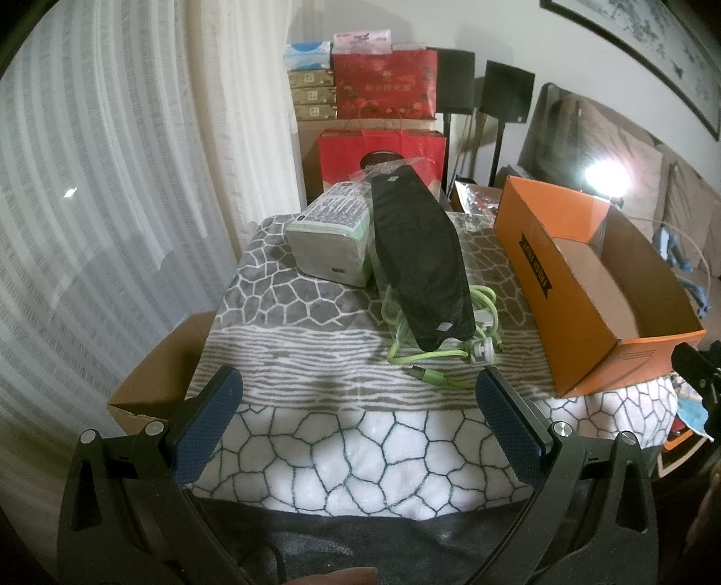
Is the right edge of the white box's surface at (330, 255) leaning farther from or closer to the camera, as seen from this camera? Closer
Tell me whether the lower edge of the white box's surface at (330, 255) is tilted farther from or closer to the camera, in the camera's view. Farther
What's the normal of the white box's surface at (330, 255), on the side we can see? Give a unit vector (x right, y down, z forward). x=-0.35, y=0.71, z=-0.61
